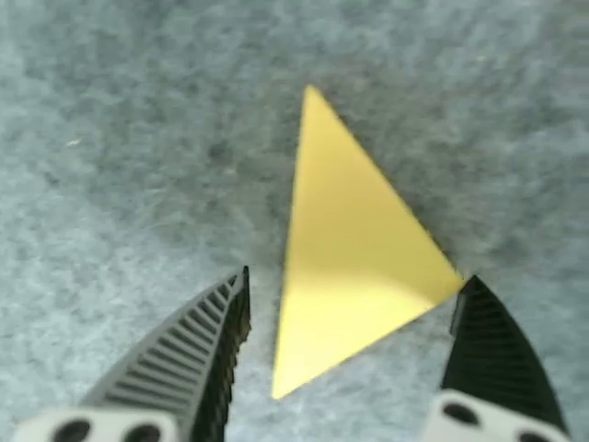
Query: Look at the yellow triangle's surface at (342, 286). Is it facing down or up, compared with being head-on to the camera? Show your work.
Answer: Normal (right, down, forward): (-0.08, 0.30, -0.95)
Result: down
